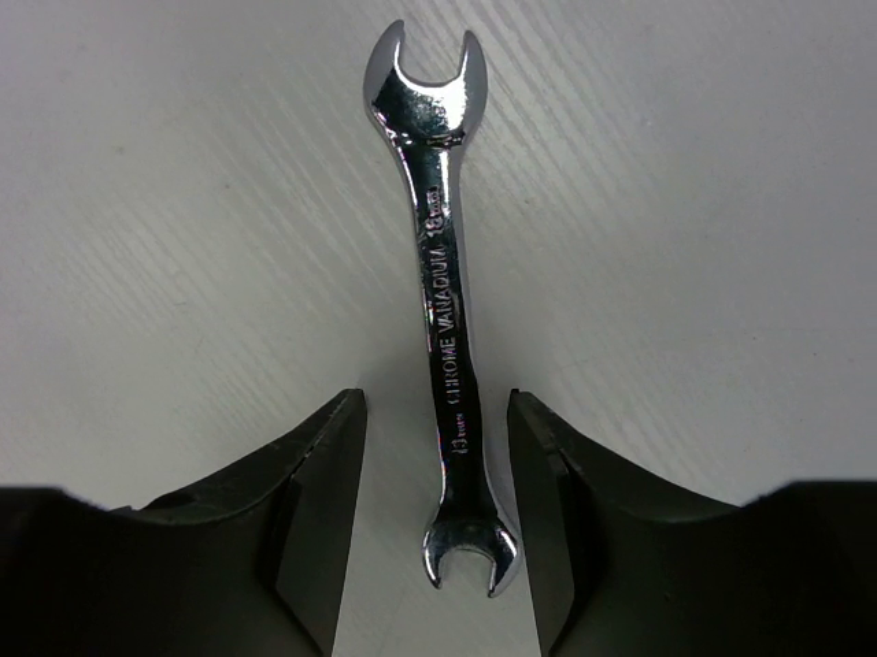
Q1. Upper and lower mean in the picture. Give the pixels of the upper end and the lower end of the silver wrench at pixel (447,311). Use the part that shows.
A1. (416,18) and (478,597)

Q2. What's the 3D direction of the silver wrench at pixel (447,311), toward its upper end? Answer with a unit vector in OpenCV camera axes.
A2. [-0.11, -0.99, -0.13]

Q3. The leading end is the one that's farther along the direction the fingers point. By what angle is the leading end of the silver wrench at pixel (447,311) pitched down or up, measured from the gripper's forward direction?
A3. 48 deg up.

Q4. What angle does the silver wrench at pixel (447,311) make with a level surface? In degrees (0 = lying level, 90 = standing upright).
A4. 1 deg.

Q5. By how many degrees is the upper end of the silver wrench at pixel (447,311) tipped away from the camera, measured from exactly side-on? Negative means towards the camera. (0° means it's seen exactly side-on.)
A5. -8

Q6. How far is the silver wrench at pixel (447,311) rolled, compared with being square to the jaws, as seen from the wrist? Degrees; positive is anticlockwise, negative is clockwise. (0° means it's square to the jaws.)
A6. 8

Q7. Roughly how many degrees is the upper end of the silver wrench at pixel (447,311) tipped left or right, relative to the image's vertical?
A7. 6 deg left.

